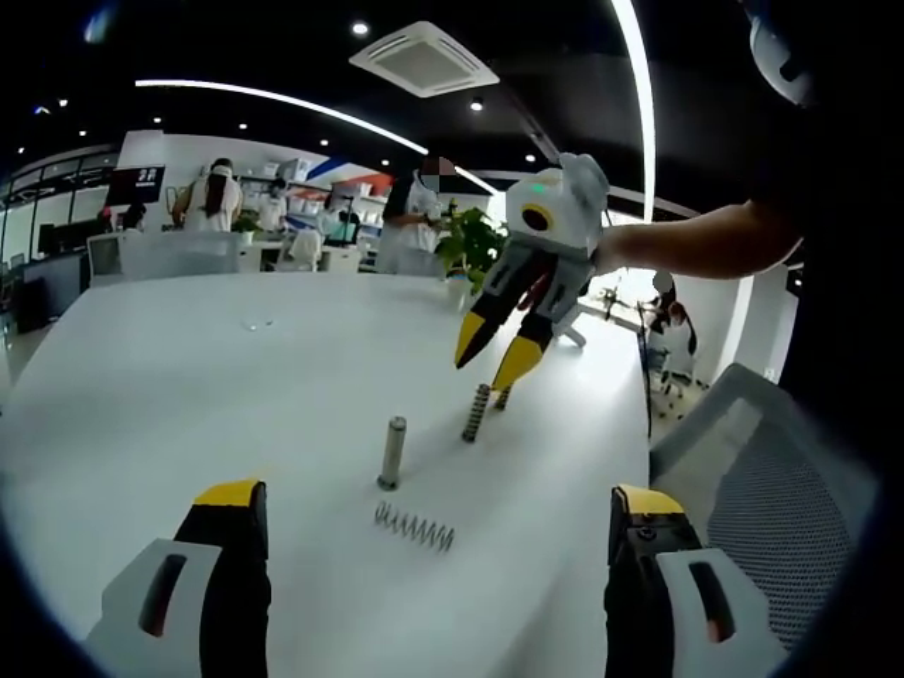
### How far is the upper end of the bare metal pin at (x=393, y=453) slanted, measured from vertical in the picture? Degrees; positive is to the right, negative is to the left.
9

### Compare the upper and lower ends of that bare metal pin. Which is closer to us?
the upper end

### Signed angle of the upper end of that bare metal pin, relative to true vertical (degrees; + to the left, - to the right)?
0

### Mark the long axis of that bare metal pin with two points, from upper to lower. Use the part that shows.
(x=398, y=416) and (x=387, y=491)

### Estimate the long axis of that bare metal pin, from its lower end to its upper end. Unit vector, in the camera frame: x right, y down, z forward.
x=0.21, y=-0.93, z=-0.31

